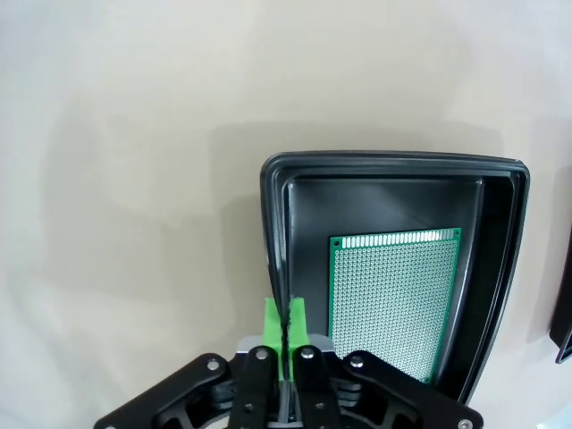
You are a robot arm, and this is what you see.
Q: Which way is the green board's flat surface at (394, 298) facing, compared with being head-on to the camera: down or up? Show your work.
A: Normal (right, down, forward): x=0.09, y=0.26, z=-0.96
Result: down
